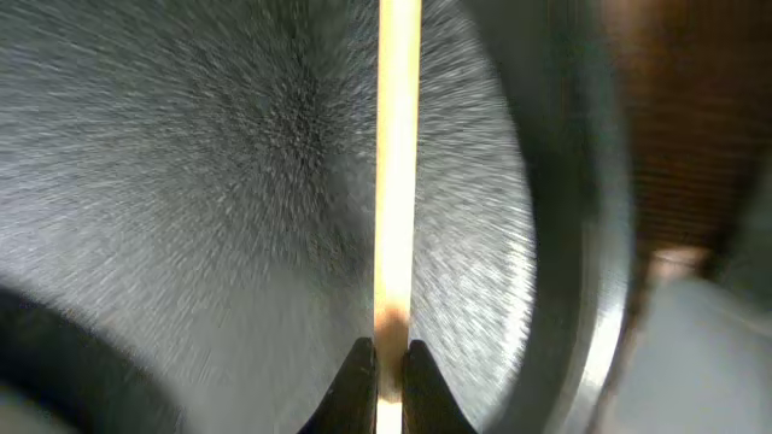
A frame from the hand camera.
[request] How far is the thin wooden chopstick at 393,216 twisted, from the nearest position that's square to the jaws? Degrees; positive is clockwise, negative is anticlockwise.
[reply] 0
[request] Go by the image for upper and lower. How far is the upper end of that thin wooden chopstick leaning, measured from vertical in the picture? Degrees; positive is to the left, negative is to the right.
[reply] -1
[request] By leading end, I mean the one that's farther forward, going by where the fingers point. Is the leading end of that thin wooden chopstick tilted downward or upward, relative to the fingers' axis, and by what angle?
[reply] up by 74 deg
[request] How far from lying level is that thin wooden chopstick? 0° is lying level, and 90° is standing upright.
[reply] 17 deg
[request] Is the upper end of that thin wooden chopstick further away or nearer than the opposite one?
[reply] nearer
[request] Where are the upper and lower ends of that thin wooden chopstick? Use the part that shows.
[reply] 397,0 and 390,433
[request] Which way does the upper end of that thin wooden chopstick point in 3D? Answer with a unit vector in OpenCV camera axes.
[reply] (0.01, -0.99, -0.16)
